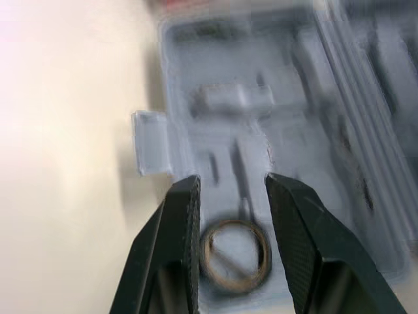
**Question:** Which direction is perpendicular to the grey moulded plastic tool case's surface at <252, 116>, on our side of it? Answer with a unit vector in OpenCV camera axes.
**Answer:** x=-0.05, y=-0.32, z=-0.95

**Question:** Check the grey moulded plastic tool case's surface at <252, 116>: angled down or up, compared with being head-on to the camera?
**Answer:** up

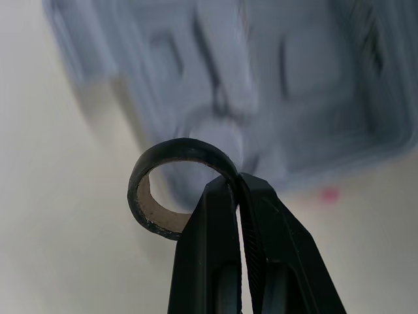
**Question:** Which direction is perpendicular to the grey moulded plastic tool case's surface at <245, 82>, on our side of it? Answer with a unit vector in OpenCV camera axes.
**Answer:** x=-0.11, y=0.20, z=-0.97

